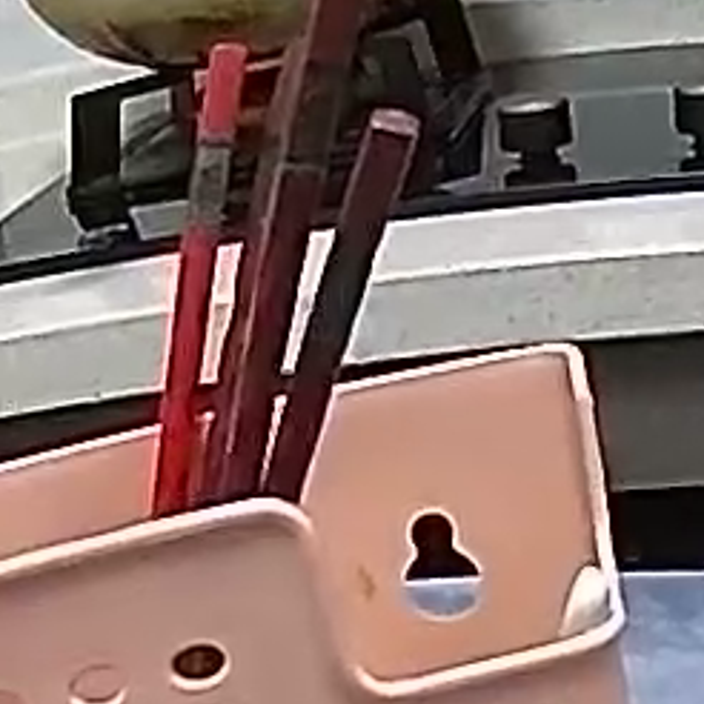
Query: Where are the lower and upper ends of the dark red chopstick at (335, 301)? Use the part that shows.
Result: (277, 496) and (398, 109)
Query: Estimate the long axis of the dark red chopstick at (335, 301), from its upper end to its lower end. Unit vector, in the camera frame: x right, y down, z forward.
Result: [-0.24, 0.82, 0.53]
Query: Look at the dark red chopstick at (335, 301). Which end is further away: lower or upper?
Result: The lower end
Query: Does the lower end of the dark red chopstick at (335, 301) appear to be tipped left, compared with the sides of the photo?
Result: Yes
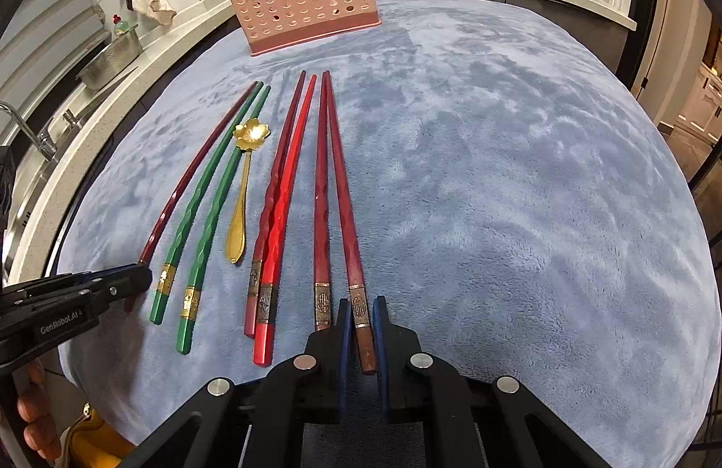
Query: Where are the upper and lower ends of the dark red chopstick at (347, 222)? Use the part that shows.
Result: (327, 70) and (370, 374)
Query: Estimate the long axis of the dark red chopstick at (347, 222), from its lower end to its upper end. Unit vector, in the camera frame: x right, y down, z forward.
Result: [-0.14, -0.84, 0.52]
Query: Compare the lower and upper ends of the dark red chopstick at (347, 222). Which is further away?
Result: The upper end
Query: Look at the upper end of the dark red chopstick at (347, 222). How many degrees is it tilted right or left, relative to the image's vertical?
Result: 8 deg left
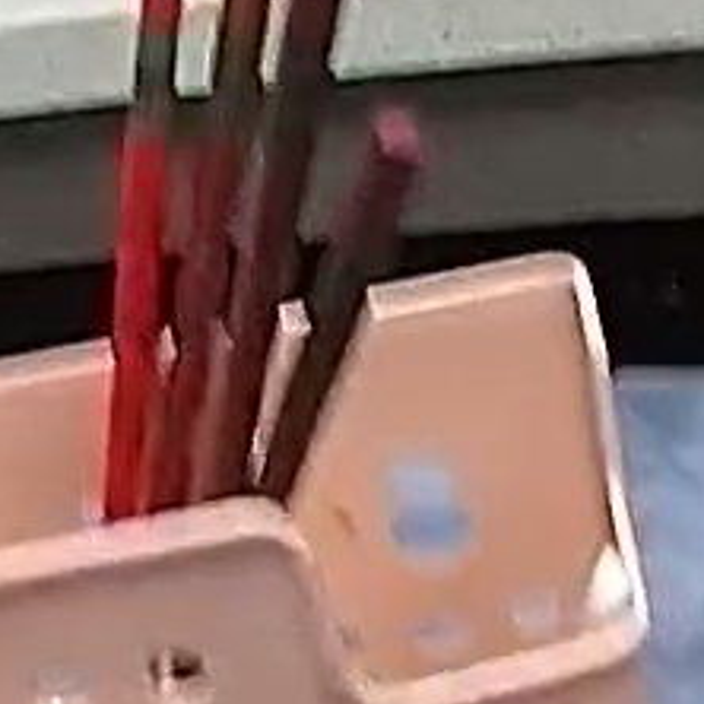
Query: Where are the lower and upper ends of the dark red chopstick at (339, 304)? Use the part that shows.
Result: (271, 497) and (407, 111)
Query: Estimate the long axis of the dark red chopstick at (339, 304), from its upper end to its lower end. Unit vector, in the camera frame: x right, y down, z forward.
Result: [-0.25, 0.69, 0.68]
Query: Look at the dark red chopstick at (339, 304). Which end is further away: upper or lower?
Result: The lower end
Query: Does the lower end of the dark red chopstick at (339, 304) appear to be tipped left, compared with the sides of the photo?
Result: Yes
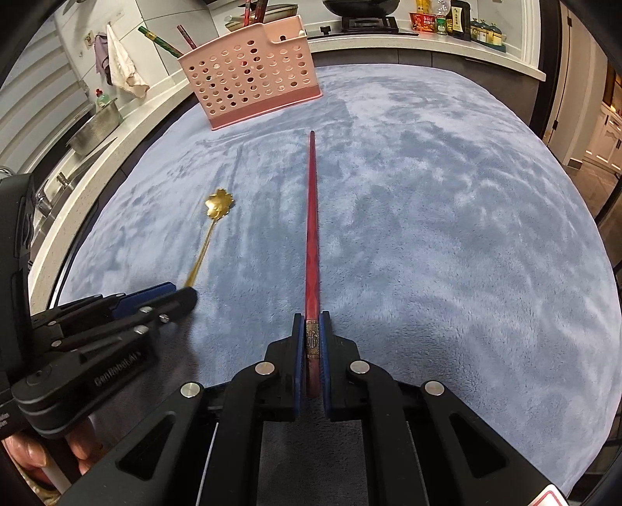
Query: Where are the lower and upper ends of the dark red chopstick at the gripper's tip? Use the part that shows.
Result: (312, 397) and (312, 130)
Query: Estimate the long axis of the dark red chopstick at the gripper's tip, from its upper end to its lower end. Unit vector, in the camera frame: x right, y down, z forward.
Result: [0.00, 0.81, -0.58]
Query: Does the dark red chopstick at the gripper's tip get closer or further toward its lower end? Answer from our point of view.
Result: Closer
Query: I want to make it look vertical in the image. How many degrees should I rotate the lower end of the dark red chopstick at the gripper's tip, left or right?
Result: 0 deg
